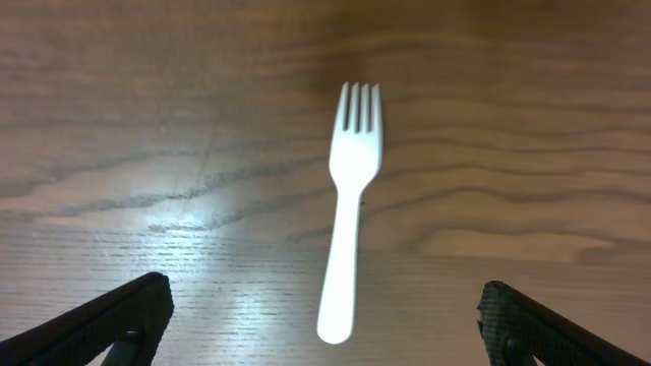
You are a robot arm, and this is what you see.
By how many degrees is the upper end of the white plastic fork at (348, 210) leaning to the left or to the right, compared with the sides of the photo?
7 deg to the right
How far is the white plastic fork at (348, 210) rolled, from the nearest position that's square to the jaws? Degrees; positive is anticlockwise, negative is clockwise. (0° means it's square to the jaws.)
-4
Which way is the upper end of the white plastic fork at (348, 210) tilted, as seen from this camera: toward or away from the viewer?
Toward the viewer
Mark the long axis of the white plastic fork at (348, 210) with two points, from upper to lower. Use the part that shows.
(362, 84) and (333, 343)
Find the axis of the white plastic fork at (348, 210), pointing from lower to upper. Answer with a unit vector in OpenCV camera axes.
[0.08, -0.92, -0.38]
